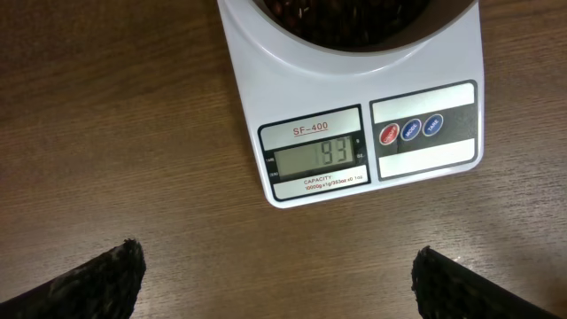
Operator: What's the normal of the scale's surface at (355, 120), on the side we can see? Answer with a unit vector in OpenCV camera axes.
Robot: (0.01, 0.31, -0.95)
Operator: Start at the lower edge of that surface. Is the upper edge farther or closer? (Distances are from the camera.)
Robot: Closer
